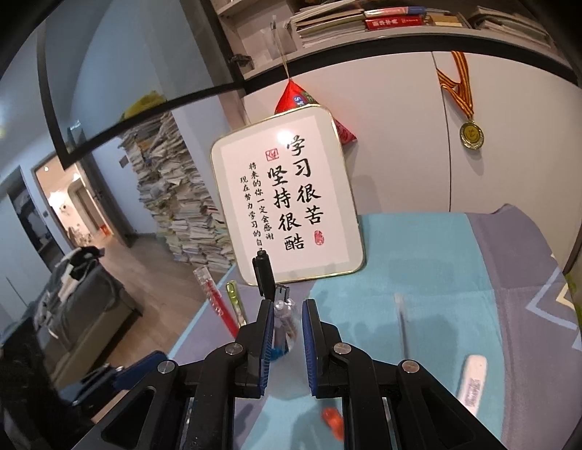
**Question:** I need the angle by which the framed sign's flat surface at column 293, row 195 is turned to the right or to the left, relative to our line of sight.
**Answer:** 14° to the left

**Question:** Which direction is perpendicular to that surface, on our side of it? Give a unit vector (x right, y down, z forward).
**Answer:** x=-0.25, y=0.14, z=-0.96

